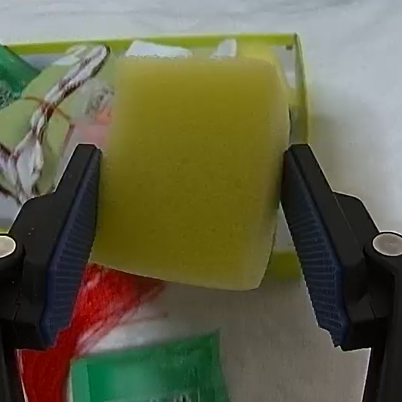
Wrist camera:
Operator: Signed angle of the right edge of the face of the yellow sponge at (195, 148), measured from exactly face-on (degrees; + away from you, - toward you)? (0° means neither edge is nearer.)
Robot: -9
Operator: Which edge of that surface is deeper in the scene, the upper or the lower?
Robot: Upper.
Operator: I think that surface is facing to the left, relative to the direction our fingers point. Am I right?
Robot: Yes.
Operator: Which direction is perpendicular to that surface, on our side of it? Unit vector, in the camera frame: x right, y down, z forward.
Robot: [-0.15, -0.14, -0.98]
